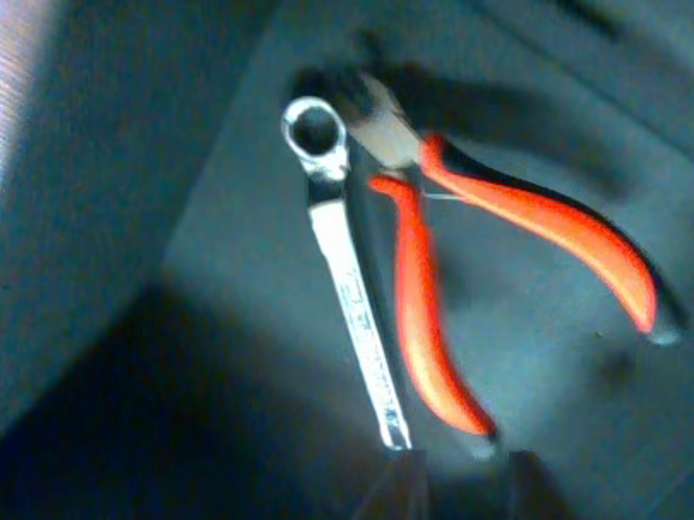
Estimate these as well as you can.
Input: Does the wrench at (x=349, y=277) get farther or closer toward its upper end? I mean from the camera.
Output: Closer.
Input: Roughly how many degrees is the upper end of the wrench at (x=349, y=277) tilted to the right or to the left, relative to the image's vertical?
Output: 14° left.
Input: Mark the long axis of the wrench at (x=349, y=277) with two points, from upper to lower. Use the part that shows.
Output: (x=303, y=96) and (x=395, y=453)
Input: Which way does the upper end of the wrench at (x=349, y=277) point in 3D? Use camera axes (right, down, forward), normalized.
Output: [-0.23, -0.93, -0.28]
